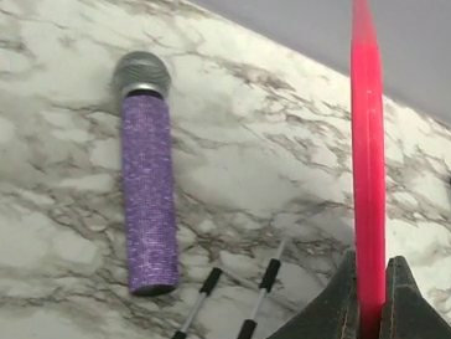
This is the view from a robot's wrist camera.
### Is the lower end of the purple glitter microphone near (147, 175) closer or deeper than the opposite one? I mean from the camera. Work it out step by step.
Ends: lower (156, 295); upper (140, 51)
Axis, upper to lower (right, down, forward): (0.10, 0.88, -0.47)
Result: closer

